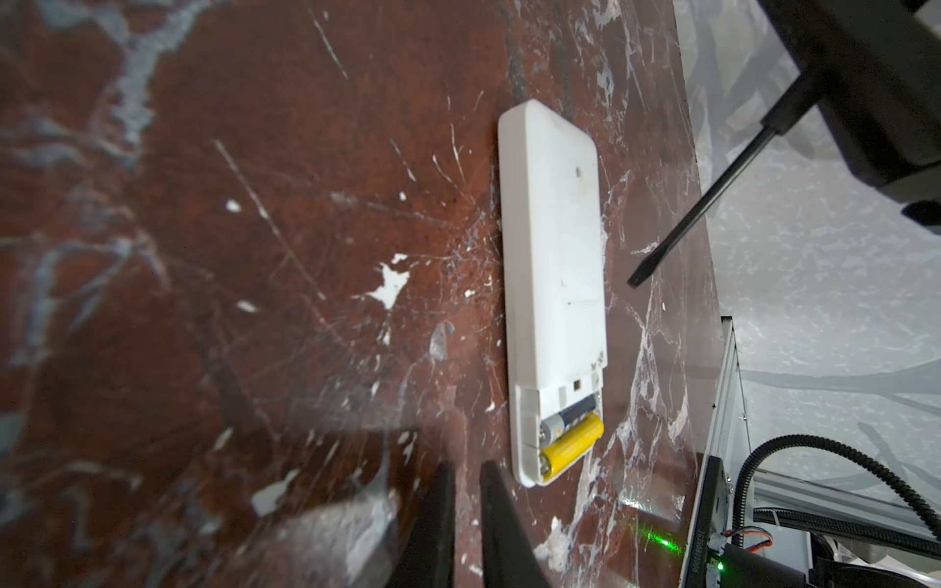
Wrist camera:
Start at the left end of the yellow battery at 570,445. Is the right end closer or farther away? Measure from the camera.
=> farther away
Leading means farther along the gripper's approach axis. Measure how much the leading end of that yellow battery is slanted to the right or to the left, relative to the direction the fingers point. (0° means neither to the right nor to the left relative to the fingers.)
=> right by 51 deg
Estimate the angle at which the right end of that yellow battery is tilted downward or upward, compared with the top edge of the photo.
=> up by 38 deg
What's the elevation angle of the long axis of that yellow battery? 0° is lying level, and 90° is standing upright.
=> 4 deg
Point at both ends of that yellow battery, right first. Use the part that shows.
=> 602,421 and 539,470
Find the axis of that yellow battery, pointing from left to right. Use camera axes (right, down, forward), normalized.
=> [0.75, -0.13, 0.64]
